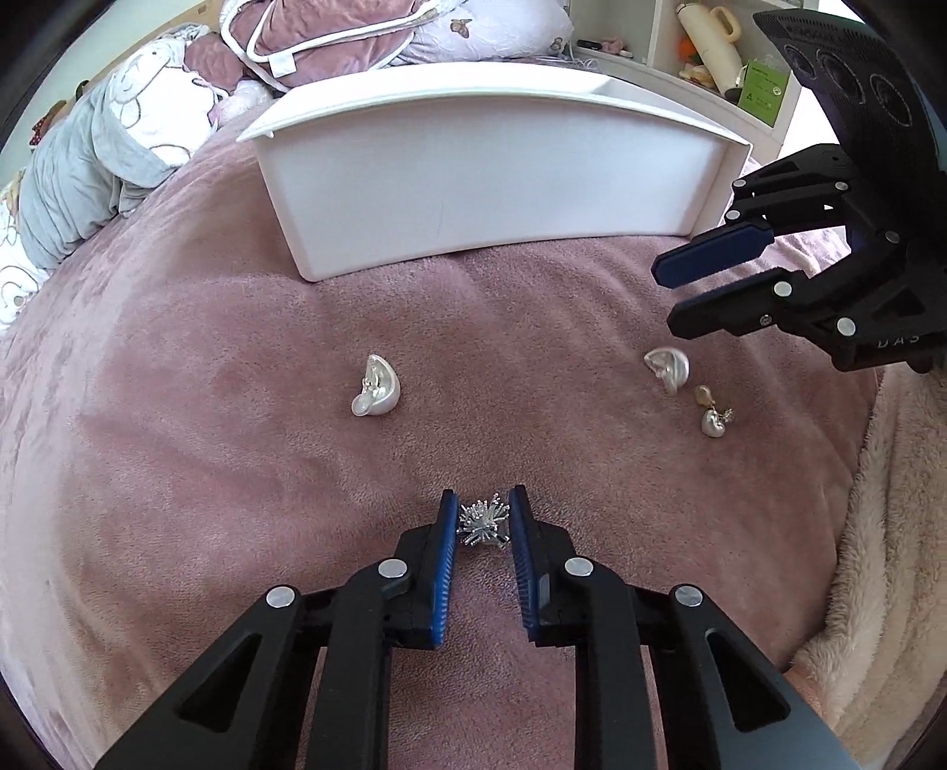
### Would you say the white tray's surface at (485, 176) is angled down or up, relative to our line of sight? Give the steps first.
Normal (right, down, forward): [0.28, 0.85, -0.45]
Result: Down.

